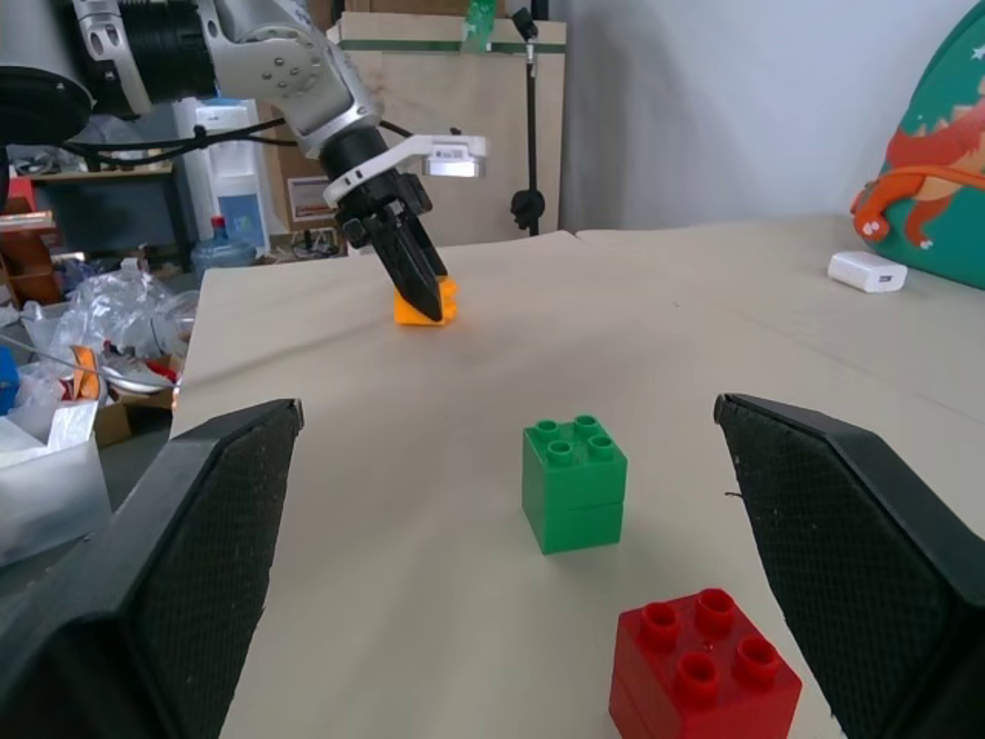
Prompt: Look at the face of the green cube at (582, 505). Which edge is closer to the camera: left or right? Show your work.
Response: Normal (right, down, forward): [0.20, 0.39, -0.90]
Result: Left

